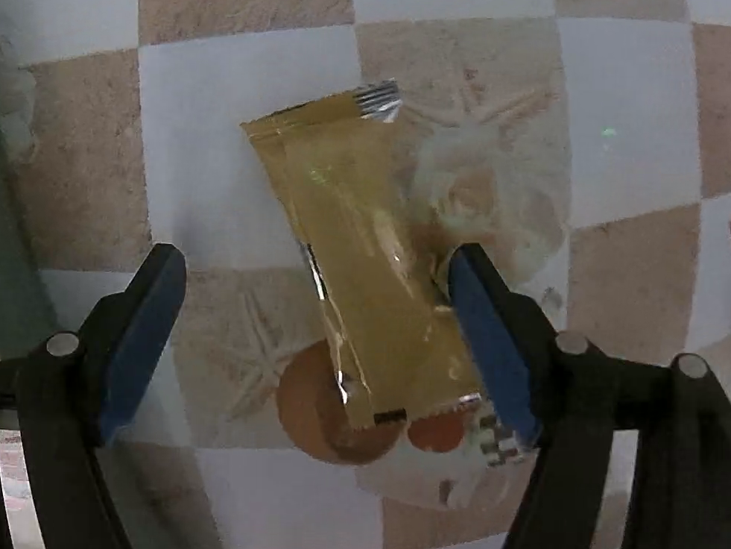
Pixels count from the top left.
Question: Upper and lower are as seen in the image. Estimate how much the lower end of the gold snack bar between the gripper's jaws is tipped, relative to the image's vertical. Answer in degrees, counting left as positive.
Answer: -21

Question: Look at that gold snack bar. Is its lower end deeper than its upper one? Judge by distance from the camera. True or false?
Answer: True

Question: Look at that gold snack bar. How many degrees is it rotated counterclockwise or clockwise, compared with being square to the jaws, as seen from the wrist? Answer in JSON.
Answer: {"direction": "counterclockwise", "degrees": 22}

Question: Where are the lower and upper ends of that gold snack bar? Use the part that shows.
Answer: 425,420 and 303,101

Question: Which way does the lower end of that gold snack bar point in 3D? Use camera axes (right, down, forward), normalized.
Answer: [0.34, 0.90, 0.27]

